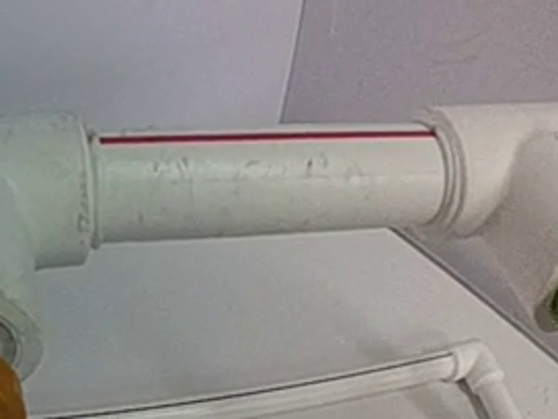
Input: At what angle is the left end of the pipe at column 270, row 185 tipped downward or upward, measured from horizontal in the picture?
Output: down by 3 degrees
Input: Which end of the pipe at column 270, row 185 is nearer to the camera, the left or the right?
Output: left
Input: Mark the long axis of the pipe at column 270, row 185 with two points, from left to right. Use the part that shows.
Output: column 95, row 193 and column 444, row 175
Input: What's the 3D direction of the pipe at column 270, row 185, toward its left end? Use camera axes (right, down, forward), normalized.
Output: (-0.92, 0.05, -0.40)
